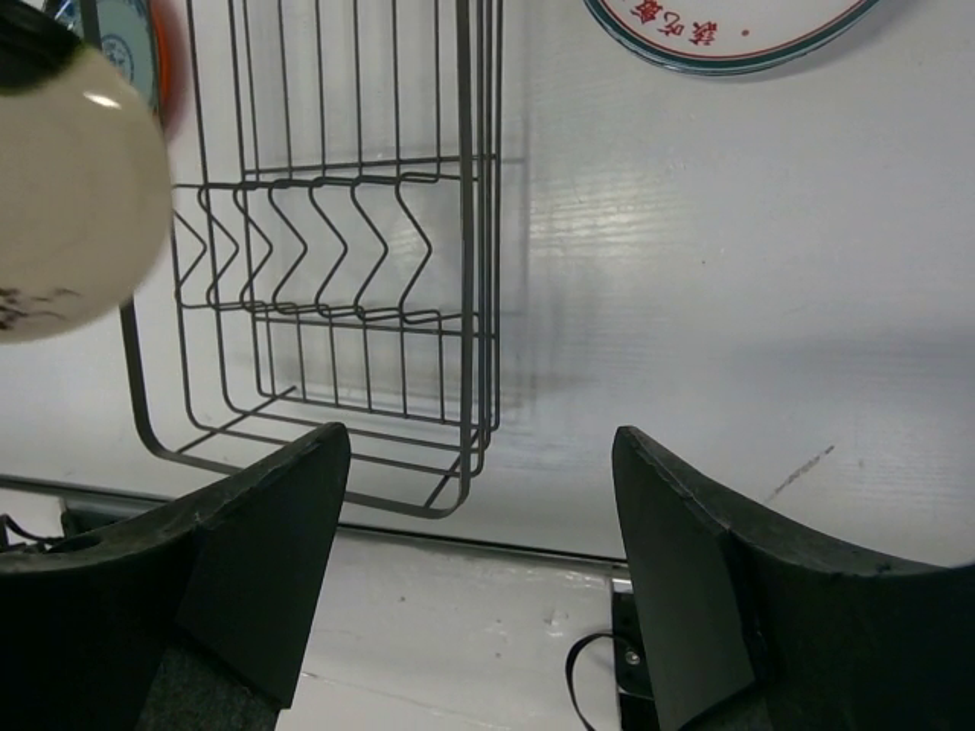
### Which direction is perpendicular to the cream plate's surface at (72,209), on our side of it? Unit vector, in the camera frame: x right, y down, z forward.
x=0.46, y=0.28, z=-0.84

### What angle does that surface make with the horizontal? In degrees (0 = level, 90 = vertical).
53°

